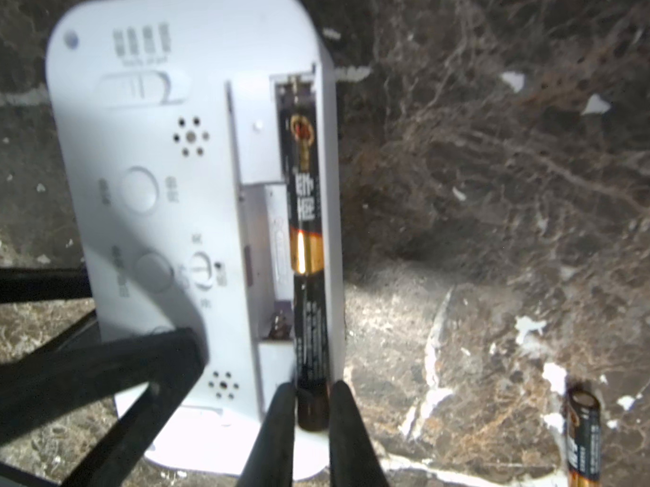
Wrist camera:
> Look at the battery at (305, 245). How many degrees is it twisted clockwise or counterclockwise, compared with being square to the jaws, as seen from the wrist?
4 degrees counterclockwise
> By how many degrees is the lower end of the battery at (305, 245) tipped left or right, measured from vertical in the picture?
4 degrees right
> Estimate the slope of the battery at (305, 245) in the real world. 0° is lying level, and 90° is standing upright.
2 degrees
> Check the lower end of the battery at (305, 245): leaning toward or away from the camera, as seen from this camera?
away from the camera
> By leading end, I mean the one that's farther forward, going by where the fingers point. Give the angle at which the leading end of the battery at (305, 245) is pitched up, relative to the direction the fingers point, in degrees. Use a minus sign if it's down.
74
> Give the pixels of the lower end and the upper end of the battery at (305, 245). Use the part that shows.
(317, 430) and (295, 77)
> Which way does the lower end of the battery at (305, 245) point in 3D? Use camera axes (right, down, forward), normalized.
x=0.05, y=0.96, z=0.28
